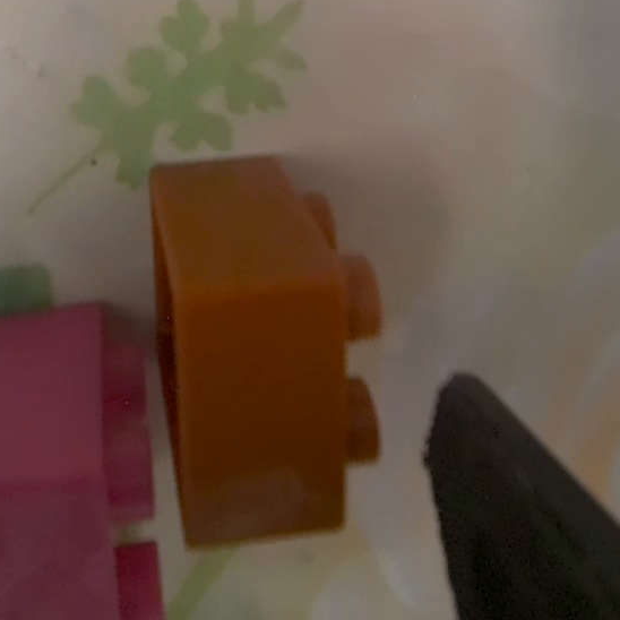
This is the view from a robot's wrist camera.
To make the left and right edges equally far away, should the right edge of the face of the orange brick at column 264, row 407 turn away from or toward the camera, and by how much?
Turn it toward the camera by 11°
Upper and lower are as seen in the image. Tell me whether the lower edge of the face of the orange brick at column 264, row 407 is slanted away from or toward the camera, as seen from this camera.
Away from the camera
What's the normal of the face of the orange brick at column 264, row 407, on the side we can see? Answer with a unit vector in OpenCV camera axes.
(0.22, 0.51, -0.83)
